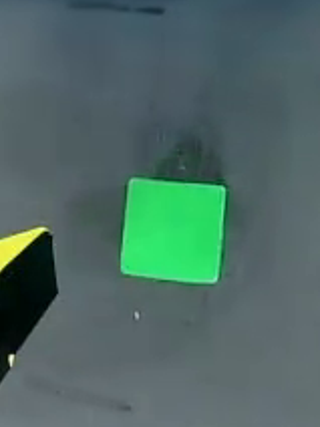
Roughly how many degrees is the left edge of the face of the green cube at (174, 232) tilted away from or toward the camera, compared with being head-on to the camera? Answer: 7 degrees away from the camera
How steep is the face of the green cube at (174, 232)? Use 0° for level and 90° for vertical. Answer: 2 degrees
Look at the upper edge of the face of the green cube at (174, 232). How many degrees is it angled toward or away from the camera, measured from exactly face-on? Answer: 3 degrees toward the camera
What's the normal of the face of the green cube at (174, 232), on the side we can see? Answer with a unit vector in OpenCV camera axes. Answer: (-0.15, 0.01, -0.99)
